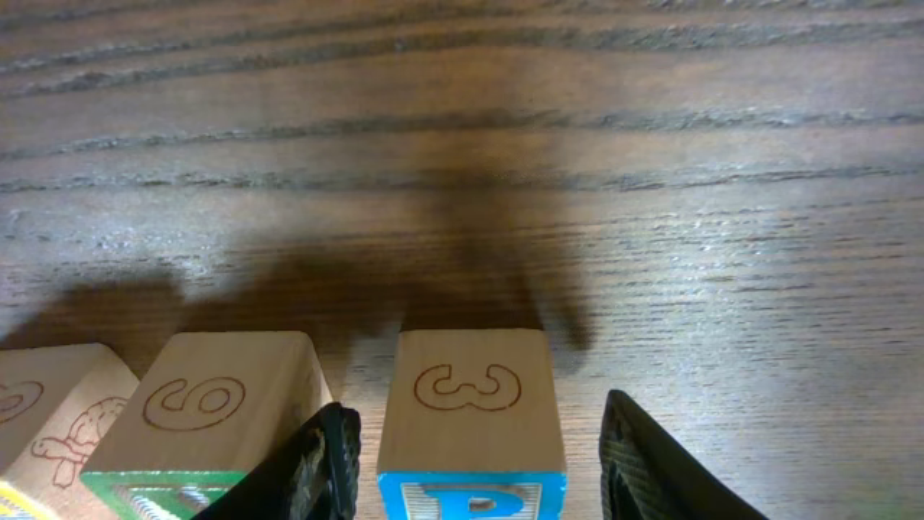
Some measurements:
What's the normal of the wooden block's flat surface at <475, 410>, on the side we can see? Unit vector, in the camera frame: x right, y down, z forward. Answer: [0.00, -0.76, -0.65]
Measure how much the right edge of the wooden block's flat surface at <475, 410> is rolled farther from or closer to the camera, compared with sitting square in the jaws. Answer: 0°
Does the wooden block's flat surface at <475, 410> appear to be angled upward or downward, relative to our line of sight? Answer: up
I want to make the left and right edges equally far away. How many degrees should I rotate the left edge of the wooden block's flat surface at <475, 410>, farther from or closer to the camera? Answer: turn it 1° farther from the camera
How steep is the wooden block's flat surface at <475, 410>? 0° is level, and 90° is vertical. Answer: 87°
